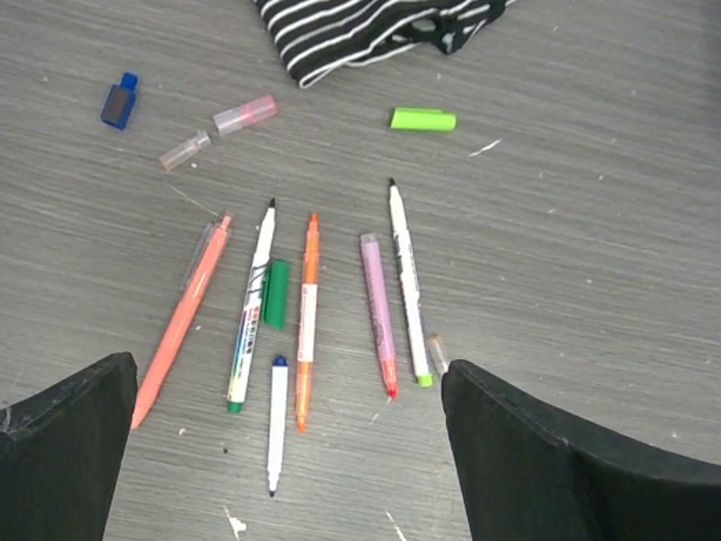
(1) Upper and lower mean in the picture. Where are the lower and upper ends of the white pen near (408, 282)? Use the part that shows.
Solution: (424, 386) and (393, 179)
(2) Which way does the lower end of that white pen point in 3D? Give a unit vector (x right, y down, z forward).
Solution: x=0.15, y=0.99, z=-0.04
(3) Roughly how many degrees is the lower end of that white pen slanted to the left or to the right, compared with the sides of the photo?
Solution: 8 degrees right.
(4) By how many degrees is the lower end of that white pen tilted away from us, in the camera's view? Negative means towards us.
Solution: 0
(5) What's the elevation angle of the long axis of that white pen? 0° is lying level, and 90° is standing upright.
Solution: 1 degree.
